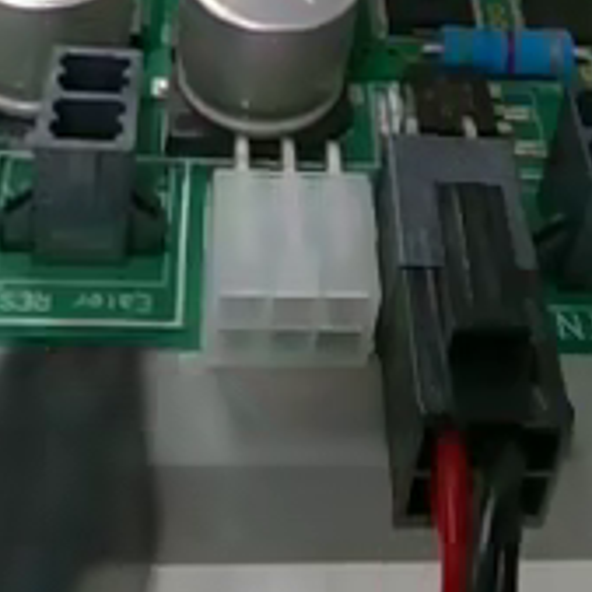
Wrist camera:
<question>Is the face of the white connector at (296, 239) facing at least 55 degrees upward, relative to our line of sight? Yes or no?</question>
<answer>No</answer>
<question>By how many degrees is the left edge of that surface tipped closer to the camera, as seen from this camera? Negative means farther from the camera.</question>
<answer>6</answer>
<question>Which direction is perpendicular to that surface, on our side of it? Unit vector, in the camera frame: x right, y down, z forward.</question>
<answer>[0.08, -0.62, -0.78]</answer>
